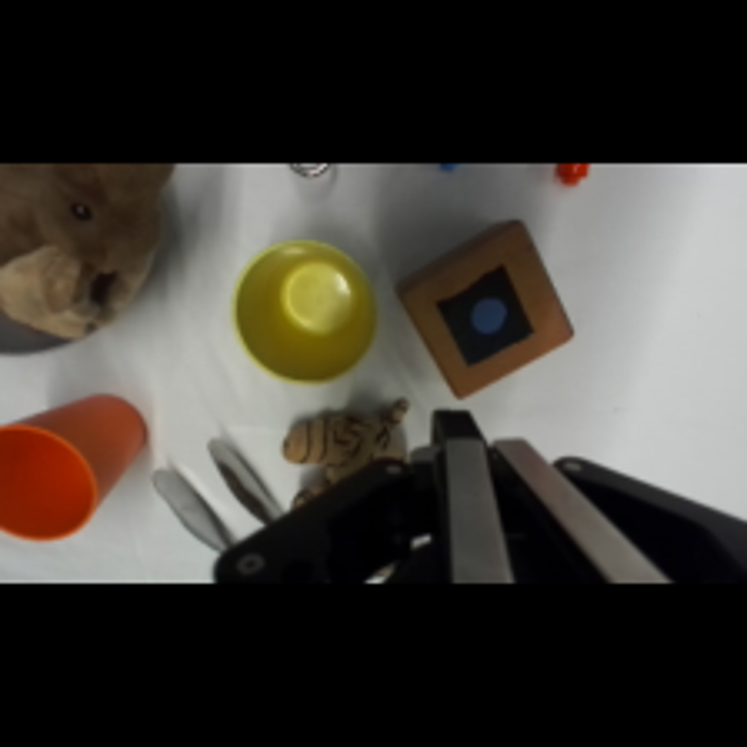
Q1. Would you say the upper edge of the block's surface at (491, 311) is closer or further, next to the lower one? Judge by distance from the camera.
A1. Closer.

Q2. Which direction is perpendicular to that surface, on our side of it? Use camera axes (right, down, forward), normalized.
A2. [0.01, 0.29, -0.96]

